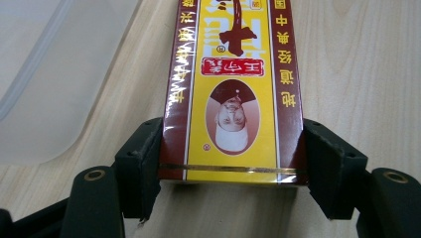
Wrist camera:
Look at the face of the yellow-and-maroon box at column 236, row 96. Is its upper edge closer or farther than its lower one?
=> farther
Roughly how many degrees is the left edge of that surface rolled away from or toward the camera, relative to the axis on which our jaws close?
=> away from the camera by 2°
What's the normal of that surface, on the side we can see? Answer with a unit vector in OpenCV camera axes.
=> x=-0.03, y=-0.32, z=-0.95
